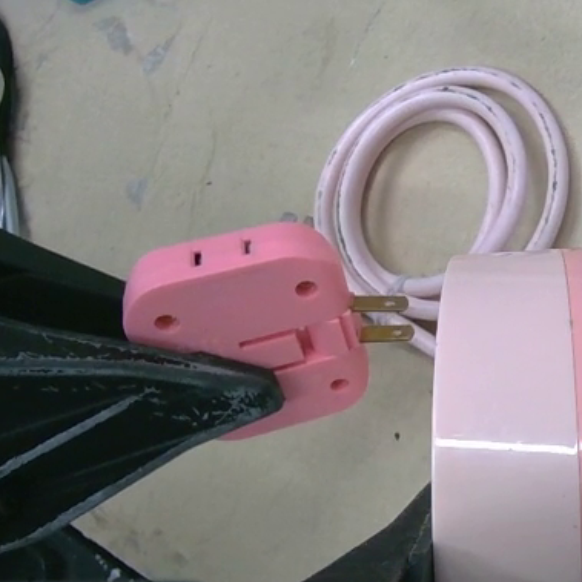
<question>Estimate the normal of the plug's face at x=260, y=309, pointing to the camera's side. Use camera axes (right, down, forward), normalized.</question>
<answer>[0.11, 0.59, -0.80]</answer>
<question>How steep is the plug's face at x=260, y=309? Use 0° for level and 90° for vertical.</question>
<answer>68 degrees</answer>
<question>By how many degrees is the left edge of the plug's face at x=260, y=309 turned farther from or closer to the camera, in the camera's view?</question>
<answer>closer to the camera by 6 degrees</answer>
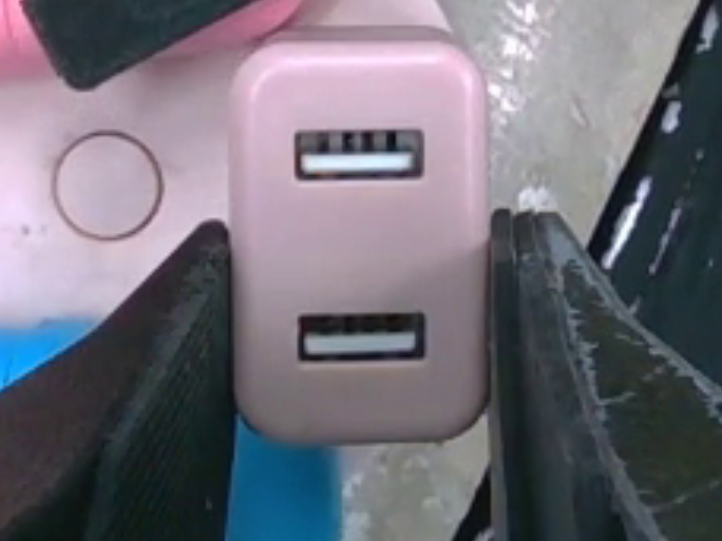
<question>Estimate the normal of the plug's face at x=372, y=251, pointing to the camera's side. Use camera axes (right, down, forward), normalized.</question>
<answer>[-0.05, 0.23, -0.97]</answer>
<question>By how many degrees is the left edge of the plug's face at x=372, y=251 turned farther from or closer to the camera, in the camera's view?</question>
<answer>farther from the camera by 2 degrees</answer>
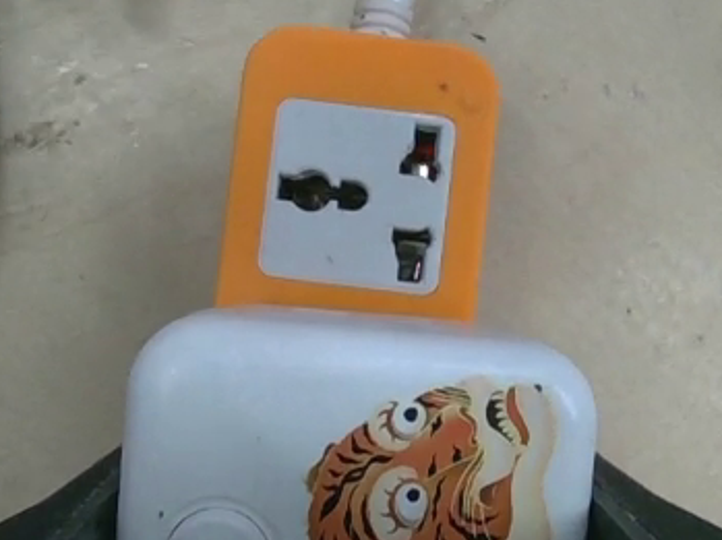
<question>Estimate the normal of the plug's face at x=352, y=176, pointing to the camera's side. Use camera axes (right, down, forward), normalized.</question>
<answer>[0.06, -0.10, -0.99]</answer>
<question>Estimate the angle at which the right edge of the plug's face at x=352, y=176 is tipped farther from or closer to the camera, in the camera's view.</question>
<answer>farther from the camera by 3 degrees</answer>
